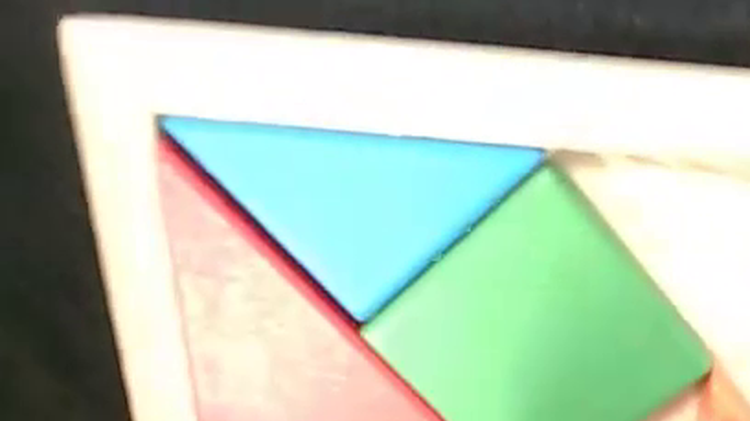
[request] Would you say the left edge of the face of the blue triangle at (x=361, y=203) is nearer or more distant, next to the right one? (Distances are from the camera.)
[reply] More distant.
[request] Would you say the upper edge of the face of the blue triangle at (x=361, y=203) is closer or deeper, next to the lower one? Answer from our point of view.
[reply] Closer.
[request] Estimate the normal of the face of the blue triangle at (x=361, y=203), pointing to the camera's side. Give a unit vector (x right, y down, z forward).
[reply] x=-0.26, y=0.22, z=-0.94
